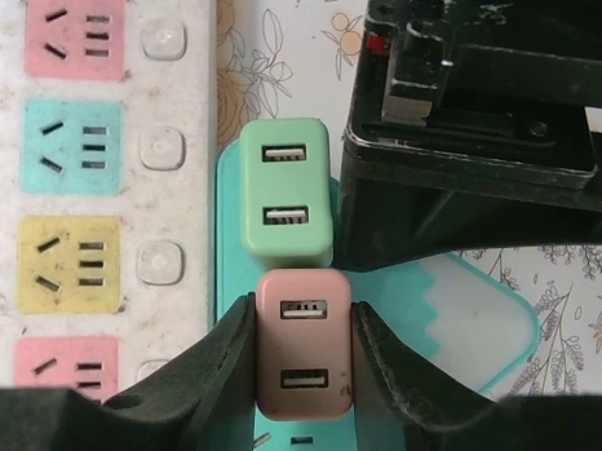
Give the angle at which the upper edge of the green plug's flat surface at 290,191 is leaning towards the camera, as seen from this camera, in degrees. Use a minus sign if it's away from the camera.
-15

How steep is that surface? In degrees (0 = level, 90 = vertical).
14 degrees

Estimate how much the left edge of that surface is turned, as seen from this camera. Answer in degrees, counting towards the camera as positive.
-7

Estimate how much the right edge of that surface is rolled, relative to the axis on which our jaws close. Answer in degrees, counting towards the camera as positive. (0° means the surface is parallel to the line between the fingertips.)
4

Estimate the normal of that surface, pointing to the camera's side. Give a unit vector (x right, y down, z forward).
x=-0.10, y=-0.19, z=-0.98

